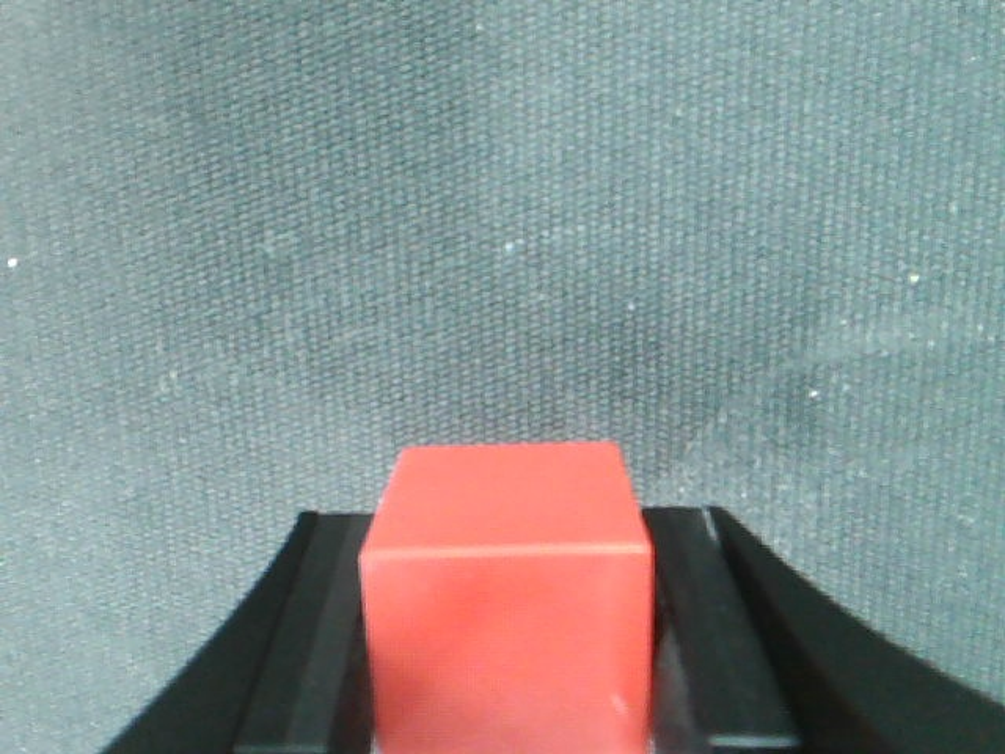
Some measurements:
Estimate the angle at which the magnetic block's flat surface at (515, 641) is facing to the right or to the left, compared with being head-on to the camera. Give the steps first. Normal (right, down, forward): (0.00, 0.32, -0.95)
Result: To the right by 1 degree.
